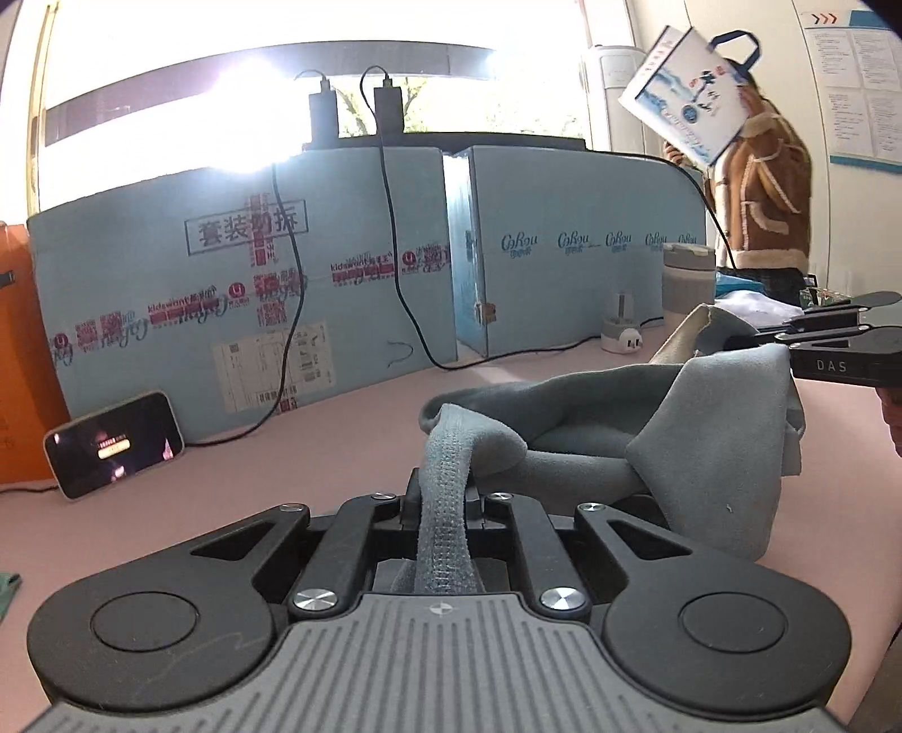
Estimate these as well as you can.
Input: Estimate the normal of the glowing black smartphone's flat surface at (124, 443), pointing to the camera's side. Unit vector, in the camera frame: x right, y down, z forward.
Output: (0.71, 0.02, -0.70)
